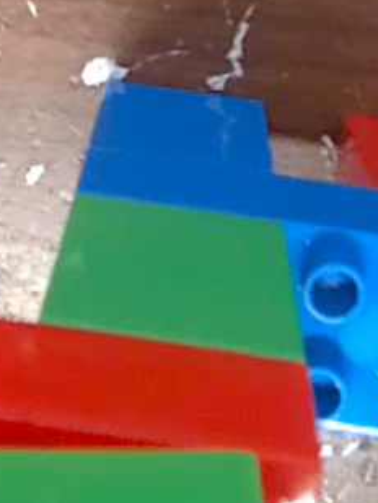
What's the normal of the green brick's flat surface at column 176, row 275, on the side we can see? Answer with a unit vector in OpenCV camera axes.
x=0.05, y=-0.91, z=-0.41
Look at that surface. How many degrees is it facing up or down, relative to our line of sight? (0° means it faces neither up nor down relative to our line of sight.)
up by 65 deg
